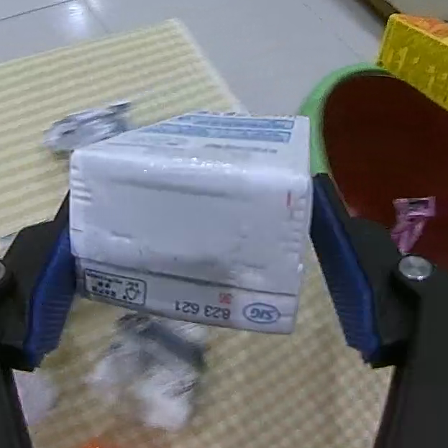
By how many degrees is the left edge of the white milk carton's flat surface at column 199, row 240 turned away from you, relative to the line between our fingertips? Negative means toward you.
13

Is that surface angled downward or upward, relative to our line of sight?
Down

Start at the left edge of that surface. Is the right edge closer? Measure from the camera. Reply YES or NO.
YES

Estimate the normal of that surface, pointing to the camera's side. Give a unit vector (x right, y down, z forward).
[-0.17, 0.33, -0.93]

